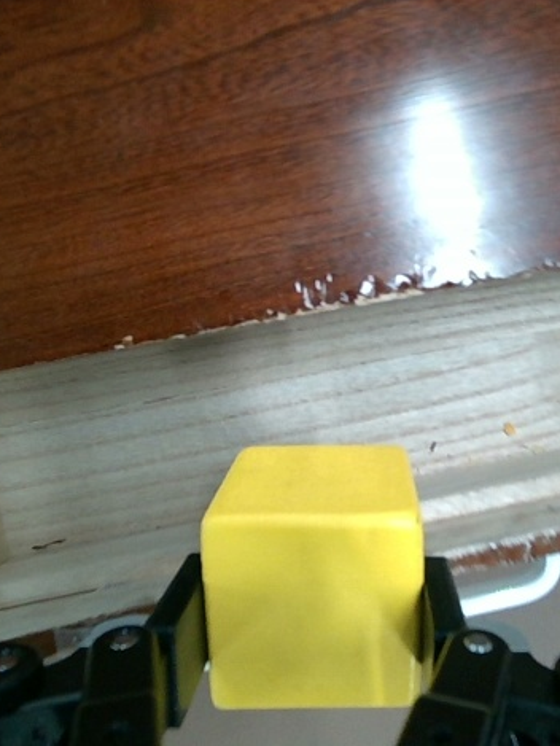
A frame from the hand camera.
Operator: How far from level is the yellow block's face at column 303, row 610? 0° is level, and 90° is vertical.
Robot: 8 deg
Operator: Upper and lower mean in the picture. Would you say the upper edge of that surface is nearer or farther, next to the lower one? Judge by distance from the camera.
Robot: nearer
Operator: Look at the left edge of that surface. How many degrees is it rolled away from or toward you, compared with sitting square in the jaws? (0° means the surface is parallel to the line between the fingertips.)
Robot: away from me by 1 deg
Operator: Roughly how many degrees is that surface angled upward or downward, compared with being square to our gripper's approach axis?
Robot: downward by 1 deg
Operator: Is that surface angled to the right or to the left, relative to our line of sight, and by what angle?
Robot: to the left by 6 deg
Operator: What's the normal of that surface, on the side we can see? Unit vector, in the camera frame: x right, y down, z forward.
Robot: [-0.14, 0.14, -0.98]
